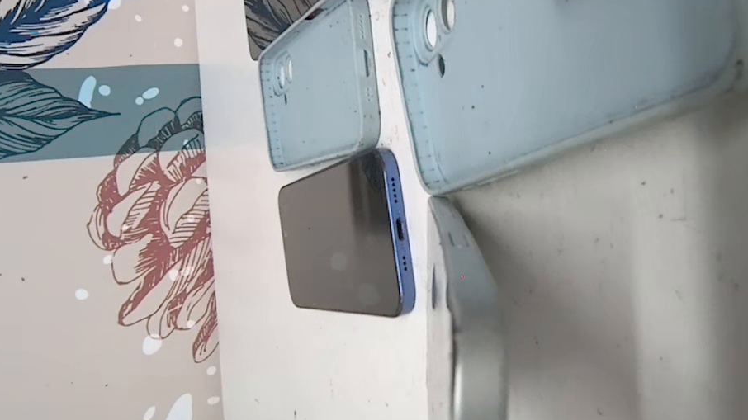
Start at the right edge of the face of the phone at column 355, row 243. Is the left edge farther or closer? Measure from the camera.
Farther
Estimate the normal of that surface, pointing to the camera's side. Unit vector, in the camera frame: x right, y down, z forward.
x=-0.88, y=0.10, z=-0.46
